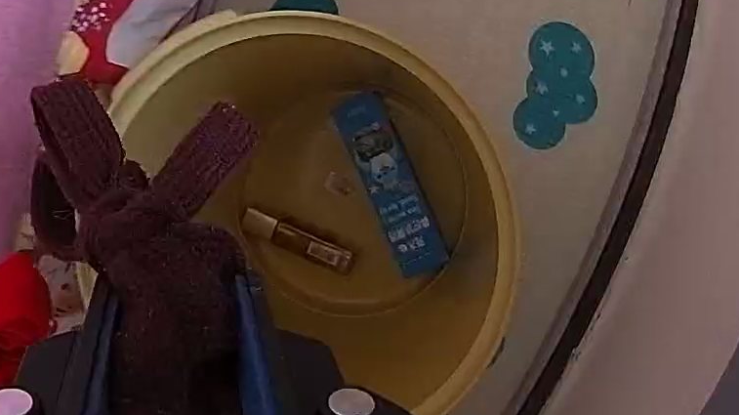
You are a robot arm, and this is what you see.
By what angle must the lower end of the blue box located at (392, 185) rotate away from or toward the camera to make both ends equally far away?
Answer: turn it 3 deg toward the camera
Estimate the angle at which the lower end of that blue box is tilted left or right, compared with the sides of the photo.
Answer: 23 deg right
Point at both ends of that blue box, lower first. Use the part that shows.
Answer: (428, 275) and (353, 95)
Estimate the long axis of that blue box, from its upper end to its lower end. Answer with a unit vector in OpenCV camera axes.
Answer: x=0.39, y=0.92, z=0.06
